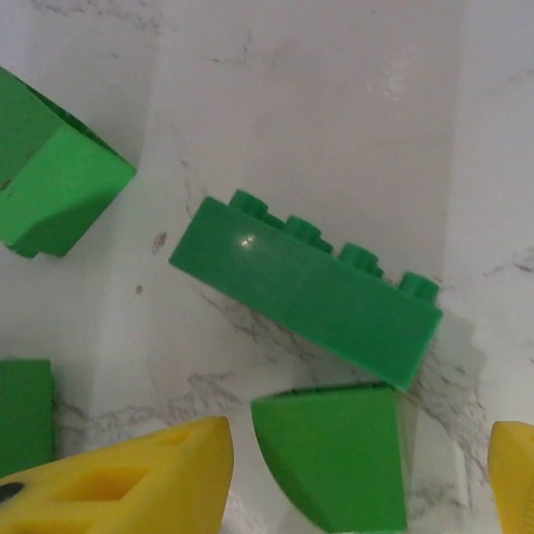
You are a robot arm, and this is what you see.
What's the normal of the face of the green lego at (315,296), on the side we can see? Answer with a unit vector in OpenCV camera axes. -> (-0.33, -0.21, -0.92)
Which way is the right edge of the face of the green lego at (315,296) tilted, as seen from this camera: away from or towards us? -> Towards.
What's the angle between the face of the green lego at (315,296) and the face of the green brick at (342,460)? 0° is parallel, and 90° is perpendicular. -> 3 deg.
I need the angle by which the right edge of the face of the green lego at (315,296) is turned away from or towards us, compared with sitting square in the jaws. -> Towards by 7 deg.
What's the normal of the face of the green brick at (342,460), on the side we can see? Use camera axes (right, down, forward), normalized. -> (-0.35, -0.16, -0.92)
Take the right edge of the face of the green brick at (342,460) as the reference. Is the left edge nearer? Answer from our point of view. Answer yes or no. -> No.
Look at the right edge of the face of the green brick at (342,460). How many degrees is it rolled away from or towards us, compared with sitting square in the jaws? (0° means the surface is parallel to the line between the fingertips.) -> Towards by 8 deg.
